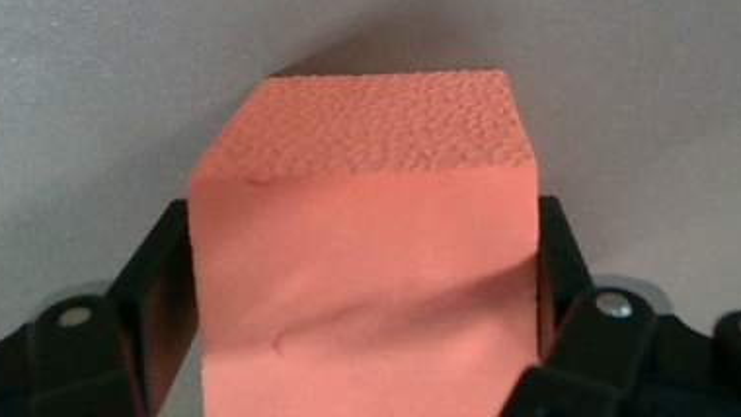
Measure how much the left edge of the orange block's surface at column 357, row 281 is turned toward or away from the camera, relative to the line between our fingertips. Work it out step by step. Normal (right, down, forward): (-0.04, 0.36, -0.93)
Line between the fingertips: (1.00, -0.01, -0.05)
Result: 0°
